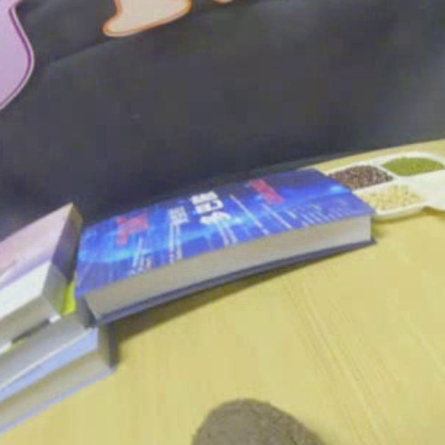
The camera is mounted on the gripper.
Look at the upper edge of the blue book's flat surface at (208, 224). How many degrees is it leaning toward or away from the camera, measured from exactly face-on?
66° away.
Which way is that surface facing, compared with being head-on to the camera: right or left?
Left.
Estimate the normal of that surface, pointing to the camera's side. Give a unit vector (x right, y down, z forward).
x=-0.18, y=-0.90, z=-0.41
